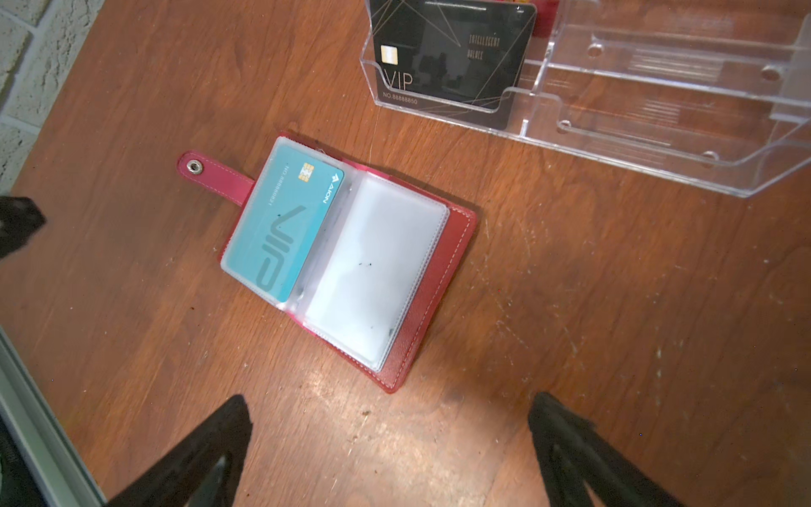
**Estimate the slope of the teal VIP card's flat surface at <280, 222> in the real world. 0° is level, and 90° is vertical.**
3 deg

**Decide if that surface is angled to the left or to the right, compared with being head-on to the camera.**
left

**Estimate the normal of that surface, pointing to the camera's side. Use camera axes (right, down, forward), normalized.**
x=-0.23, y=-0.14, z=-0.96

